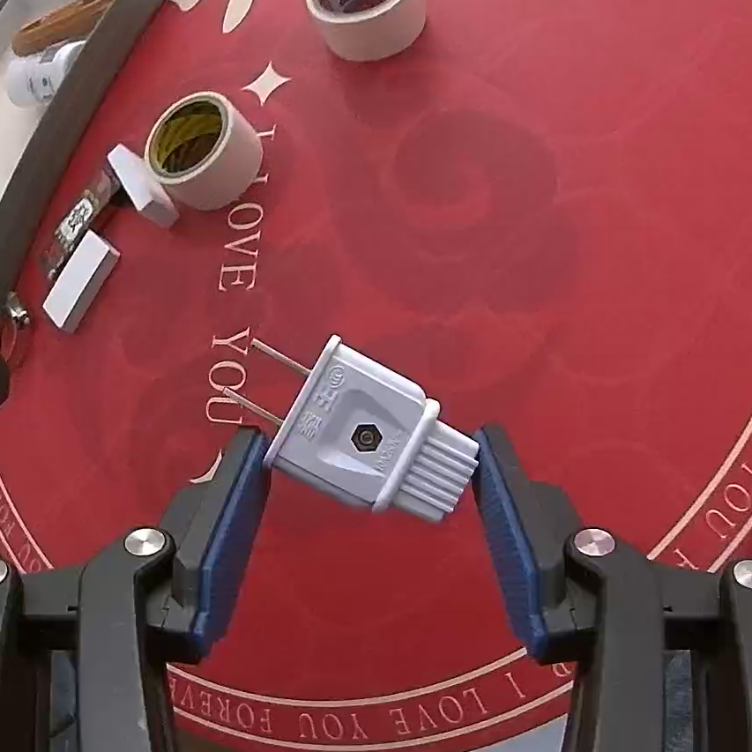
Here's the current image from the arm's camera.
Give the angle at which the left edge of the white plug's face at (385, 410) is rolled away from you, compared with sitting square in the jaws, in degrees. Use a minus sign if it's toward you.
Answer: -3
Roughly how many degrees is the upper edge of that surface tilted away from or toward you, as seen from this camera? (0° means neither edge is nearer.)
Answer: 3 degrees toward
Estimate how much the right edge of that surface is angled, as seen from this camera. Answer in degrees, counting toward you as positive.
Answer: -5
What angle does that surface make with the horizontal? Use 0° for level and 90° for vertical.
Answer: 21 degrees
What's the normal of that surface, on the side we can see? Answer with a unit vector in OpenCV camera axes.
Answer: [0.07, -0.01, -1.00]
